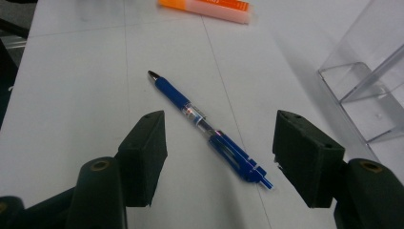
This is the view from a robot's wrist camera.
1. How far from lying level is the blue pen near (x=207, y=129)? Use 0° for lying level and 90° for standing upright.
0°
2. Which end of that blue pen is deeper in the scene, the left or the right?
left
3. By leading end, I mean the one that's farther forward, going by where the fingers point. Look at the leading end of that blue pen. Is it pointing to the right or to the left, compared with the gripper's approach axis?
left
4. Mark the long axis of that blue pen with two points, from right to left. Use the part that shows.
(x=269, y=190) and (x=149, y=70)
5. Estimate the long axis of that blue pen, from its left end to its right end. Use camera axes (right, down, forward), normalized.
[0.67, 0.65, -0.35]
